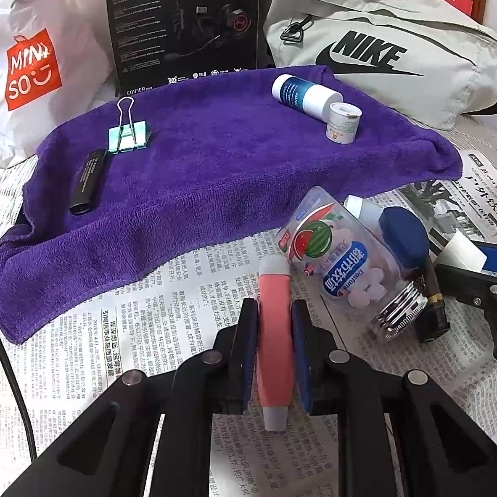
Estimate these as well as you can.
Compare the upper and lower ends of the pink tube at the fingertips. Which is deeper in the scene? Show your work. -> Ends: lower (275, 431); upper (274, 252)
Axis, upper to lower (right, down, forward): [-0.05, 0.85, -0.52]
Result: upper
